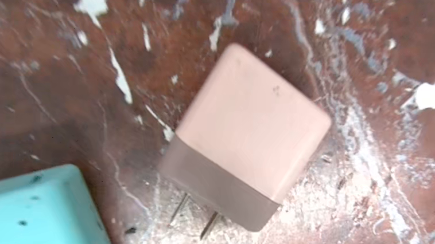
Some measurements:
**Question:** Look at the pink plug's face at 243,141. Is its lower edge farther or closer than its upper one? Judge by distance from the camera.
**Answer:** farther

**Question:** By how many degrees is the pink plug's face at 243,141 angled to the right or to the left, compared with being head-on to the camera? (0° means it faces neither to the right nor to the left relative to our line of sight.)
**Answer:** right by 4 degrees

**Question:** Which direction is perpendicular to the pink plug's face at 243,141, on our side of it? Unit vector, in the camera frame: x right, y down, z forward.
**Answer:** (0.01, 0.18, -0.98)

